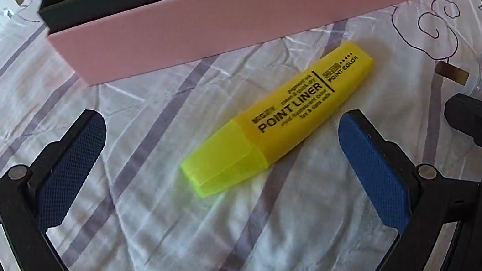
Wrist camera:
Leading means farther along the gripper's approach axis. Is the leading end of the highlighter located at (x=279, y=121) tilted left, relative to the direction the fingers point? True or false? false
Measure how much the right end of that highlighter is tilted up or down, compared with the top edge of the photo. up by 37°
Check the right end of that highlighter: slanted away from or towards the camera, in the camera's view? away from the camera
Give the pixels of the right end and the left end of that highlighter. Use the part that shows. (x=365, y=49) and (x=187, y=183)
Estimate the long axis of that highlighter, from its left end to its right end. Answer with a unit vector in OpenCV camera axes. x=0.81, y=-0.56, z=0.18
